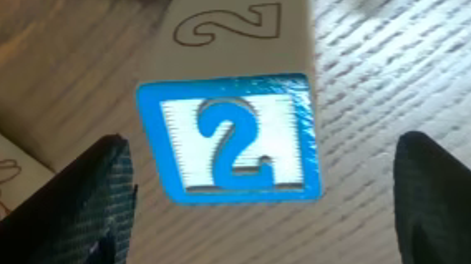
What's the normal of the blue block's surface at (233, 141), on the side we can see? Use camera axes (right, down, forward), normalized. [-0.14, 0.63, -0.76]
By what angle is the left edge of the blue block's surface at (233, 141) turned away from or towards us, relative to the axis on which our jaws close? 6° away.
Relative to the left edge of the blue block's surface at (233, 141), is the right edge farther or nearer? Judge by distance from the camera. Nearer.
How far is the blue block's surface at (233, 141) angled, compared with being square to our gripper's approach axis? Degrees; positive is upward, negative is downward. 1
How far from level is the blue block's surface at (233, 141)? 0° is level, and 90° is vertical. 4°.
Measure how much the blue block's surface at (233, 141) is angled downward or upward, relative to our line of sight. 41° down.
